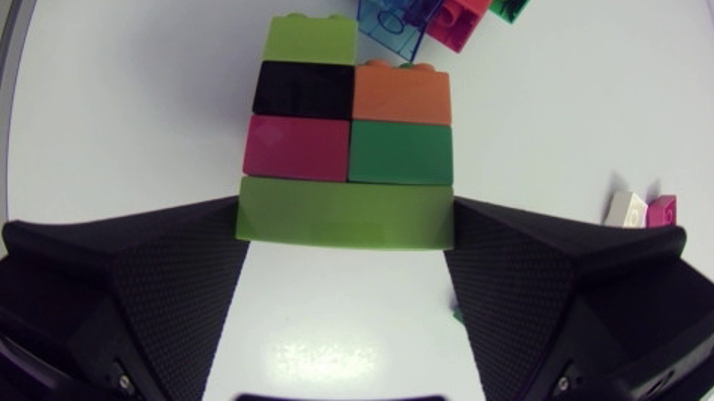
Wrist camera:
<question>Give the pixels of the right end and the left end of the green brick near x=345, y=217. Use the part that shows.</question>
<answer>x=453, y=220 and x=238, y=206</answer>
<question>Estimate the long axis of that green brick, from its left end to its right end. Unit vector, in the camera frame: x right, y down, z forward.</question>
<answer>(1.00, 0.07, 0.05)</answer>
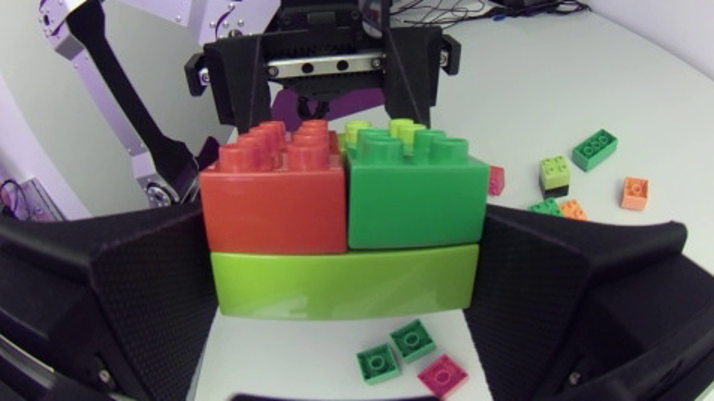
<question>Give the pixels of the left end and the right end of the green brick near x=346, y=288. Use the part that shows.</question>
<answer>x=211, y=286 and x=481, y=272</answer>
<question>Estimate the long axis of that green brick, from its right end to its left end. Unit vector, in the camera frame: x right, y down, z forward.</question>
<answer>(-1.00, 0.05, -0.06)</answer>
